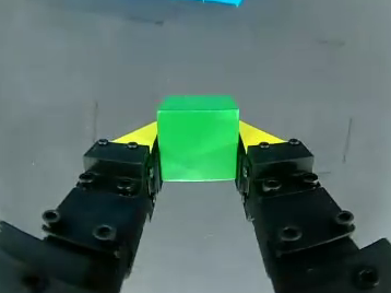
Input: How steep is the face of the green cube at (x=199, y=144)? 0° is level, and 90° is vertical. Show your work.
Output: Normal (right, down, forward): [-0.02, 0.38, -0.93]
Up: [-0.04, 0.27, -0.96]
Result: 6°.
